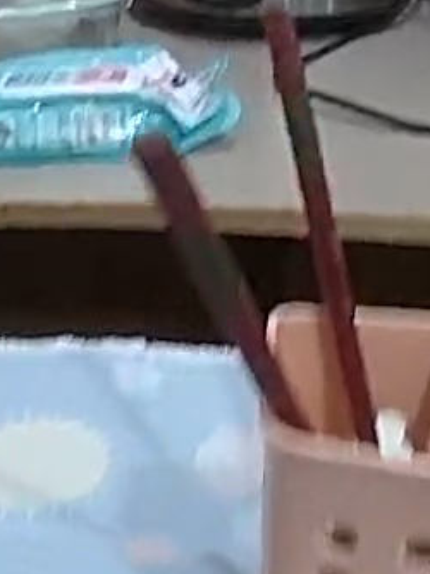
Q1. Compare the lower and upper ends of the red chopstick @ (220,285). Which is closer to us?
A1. the upper end

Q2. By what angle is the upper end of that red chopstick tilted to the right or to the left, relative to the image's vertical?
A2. to the left by 27°

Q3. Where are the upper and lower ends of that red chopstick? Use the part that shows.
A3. (144,133) and (298,436)

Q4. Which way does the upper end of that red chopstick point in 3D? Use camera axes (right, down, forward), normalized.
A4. [-0.36, -0.69, -0.63]

